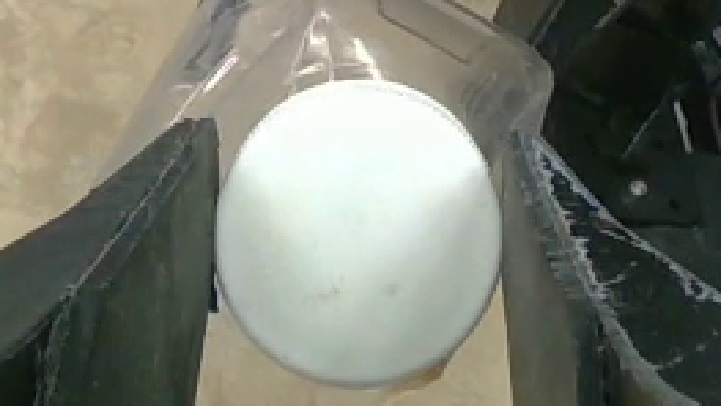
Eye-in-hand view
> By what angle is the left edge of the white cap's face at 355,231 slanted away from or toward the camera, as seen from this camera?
away from the camera by 2 degrees
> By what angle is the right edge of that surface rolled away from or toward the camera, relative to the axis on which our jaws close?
0 degrees
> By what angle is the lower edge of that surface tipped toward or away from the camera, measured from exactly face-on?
0 degrees
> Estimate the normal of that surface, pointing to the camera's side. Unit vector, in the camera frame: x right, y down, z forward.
(-0.03, -0.03, -1.00)
